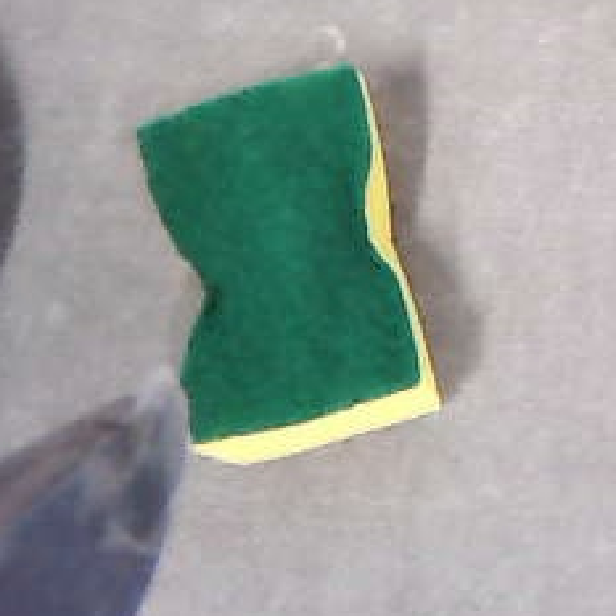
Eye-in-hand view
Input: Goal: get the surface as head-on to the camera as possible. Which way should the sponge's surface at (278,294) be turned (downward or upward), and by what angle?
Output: Turn it down by 16 degrees
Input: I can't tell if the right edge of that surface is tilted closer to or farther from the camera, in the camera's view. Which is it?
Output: Closer
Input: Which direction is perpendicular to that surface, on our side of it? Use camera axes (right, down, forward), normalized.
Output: x=-0.20, y=-0.26, z=-0.94
